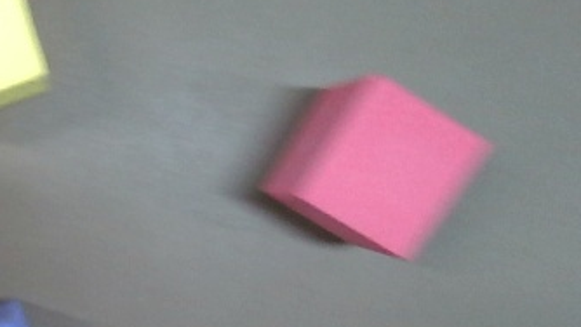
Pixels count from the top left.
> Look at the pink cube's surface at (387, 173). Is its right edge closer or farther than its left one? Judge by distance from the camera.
farther
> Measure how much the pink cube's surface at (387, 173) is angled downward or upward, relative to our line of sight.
2 degrees down
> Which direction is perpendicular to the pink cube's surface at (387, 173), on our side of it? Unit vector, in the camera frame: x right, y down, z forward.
[0.29, 0.00, -0.96]
